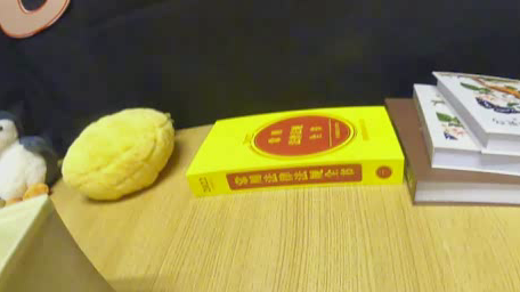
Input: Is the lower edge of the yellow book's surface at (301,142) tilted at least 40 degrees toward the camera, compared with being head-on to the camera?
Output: yep
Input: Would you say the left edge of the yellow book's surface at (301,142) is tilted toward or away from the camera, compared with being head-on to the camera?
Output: away
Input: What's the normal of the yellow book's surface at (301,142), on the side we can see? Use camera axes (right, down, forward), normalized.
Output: x=-0.19, y=-0.87, z=-0.46
